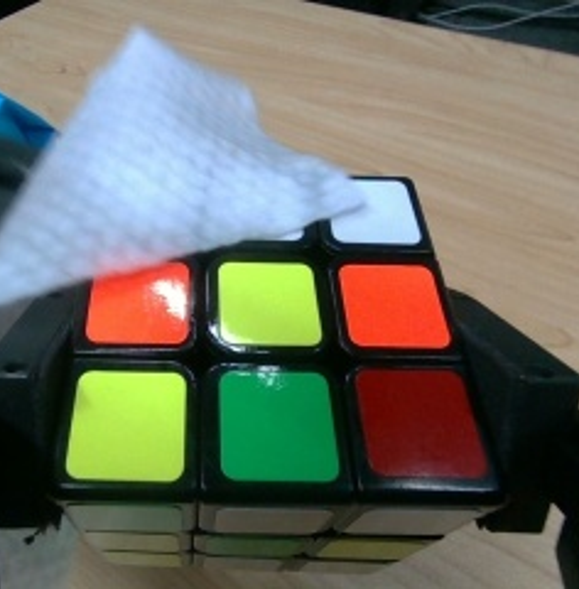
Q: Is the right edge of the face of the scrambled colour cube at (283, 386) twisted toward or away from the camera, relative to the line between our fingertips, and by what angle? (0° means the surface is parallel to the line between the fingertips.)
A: Toward by 2°.
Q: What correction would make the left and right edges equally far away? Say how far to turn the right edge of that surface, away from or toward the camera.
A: Turn it toward the camera by 7°.
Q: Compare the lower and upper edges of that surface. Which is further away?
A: Upper.
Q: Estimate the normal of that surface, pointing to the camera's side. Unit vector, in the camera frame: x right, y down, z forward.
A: x=0.11, y=-0.58, z=-0.81
